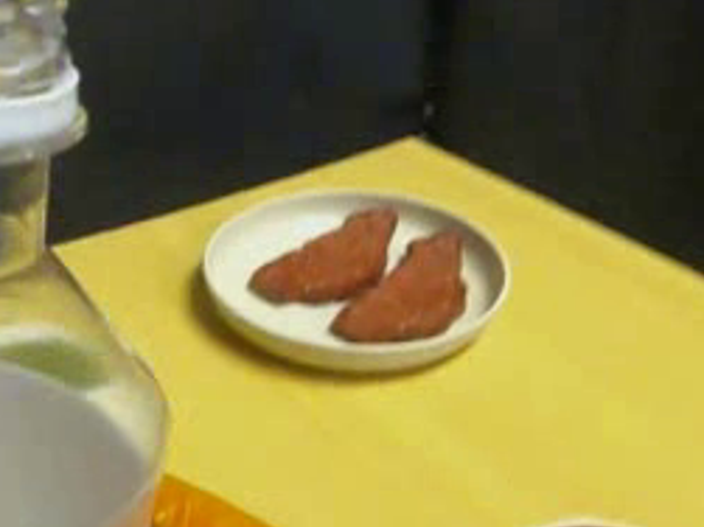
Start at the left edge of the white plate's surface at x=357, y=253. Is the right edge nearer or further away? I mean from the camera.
Further away
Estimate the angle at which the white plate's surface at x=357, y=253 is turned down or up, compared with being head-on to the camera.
57° up
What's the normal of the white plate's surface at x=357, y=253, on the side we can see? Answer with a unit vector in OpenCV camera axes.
(0.09, -0.83, -0.55)
